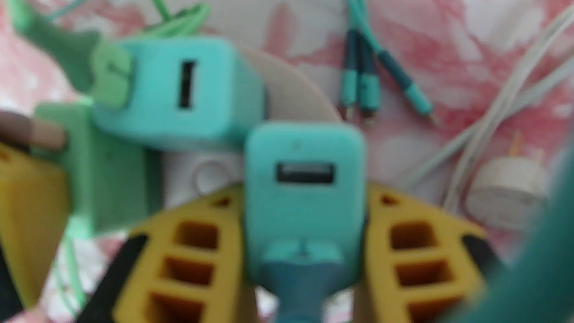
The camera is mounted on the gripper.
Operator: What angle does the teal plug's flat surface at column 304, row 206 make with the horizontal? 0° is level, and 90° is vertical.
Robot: 2°
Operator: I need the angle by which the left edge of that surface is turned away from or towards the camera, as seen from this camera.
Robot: away by 2°
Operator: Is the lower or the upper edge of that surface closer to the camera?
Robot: upper
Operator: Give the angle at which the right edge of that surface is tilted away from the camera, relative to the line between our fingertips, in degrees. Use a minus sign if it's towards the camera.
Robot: -1
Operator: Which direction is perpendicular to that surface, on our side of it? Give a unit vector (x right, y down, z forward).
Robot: x=-0.09, y=0.08, z=-0.99
